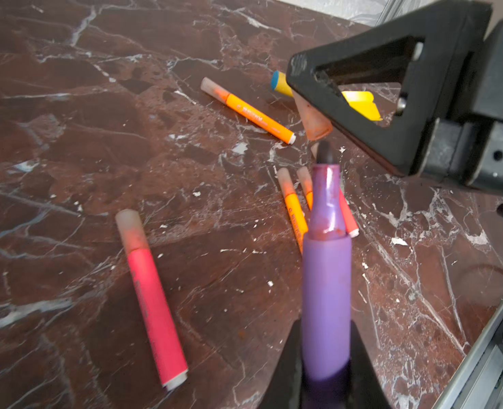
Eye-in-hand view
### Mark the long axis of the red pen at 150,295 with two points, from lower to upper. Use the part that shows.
176,387 and 126,209

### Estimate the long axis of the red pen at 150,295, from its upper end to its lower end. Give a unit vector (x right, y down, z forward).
[0.37, 0.84, -0.39]

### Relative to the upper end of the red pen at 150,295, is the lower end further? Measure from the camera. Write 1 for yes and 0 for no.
0

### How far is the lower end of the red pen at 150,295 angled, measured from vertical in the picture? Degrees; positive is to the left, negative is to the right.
-16

